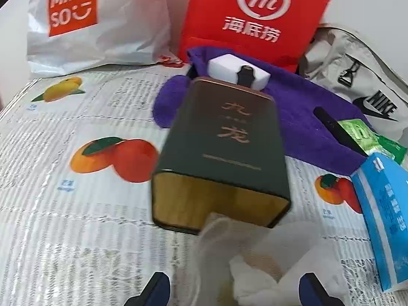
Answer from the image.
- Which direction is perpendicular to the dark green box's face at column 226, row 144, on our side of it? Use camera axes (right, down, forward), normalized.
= (0.18, -0.71, -0.69)
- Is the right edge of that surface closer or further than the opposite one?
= Further
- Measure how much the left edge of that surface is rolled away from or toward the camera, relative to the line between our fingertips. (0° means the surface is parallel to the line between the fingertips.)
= 16° toward
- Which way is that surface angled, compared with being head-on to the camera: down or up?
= Up
